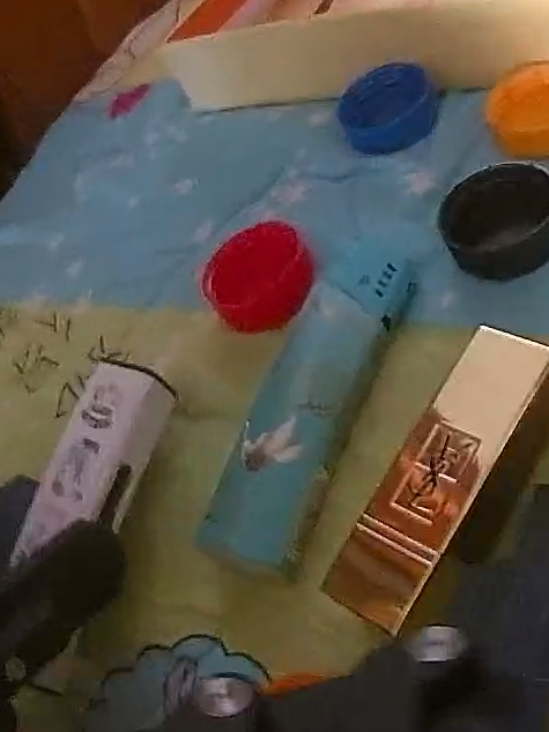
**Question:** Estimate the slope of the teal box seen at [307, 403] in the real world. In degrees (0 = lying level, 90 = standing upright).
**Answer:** 1 degree

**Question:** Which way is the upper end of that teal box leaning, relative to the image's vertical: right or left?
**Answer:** Right

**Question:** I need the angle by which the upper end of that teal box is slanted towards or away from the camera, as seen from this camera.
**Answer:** Away by 20 degrees

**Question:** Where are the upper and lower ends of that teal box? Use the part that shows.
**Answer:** [391, 242] and [235, 567]

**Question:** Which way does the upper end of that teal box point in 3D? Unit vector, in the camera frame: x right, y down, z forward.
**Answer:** [0.46, -0.82, 0.35]

